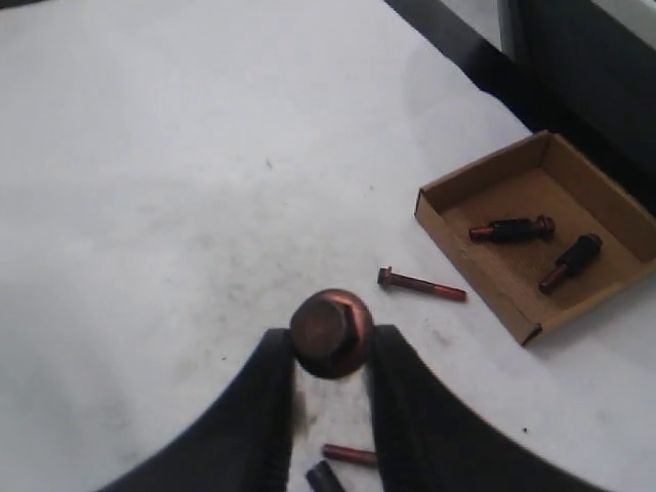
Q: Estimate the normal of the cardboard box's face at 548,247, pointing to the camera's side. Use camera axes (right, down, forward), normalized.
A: [0.01, -0.53, -0.85]
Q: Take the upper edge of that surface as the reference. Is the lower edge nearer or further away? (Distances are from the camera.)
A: nearer
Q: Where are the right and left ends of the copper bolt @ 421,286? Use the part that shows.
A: 466,296 and 378,276
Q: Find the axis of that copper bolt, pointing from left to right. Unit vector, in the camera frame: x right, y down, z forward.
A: [0.97, 0.22, -0.05]
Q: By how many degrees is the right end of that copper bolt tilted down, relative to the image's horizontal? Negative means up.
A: 13
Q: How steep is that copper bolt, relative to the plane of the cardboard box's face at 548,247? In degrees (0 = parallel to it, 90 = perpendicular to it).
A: 4°
